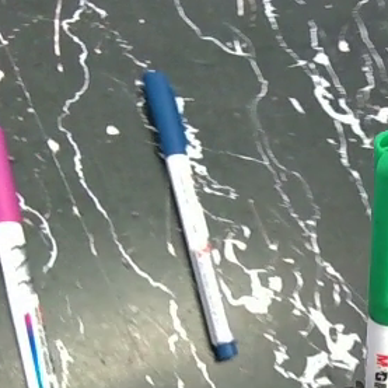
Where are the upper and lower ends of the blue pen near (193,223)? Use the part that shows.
(155,71) and (227,359)
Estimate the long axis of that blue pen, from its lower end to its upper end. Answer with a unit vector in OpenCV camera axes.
x=-0.19, y=-0.92, z=0.34
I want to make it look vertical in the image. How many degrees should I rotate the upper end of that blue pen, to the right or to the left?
turn it 14° to the right
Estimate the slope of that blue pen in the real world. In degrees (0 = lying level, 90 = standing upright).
0°
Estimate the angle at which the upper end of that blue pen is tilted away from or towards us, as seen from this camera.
18° away from us
